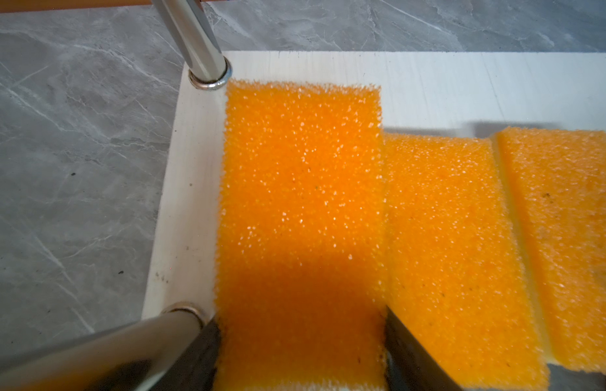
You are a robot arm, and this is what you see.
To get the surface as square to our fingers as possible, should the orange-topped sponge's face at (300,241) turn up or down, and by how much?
Turn it 39° down.

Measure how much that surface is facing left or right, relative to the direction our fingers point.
5° right.

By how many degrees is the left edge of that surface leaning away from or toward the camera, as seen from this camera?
3° toward the camera.

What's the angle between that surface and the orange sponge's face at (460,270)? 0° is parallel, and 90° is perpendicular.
6°.

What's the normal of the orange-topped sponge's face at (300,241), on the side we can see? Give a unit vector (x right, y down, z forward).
[0.07, -0.20, -0.98]

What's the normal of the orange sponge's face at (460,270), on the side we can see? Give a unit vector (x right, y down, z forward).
[0.03, -0.29, -0.96]

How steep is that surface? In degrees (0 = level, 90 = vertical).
1°.

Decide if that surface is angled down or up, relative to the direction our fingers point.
Up.

